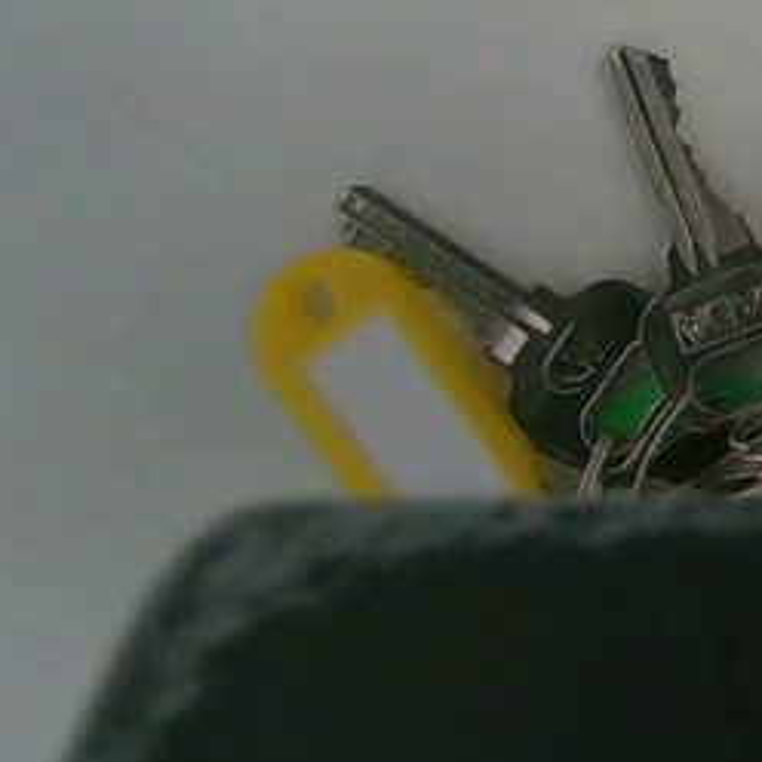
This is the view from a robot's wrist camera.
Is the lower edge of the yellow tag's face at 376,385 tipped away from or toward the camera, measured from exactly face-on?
away

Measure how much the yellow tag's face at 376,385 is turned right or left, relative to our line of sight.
left by 26°

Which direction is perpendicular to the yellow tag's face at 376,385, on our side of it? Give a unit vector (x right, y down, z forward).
[-0.43, 0.15, -0.89]

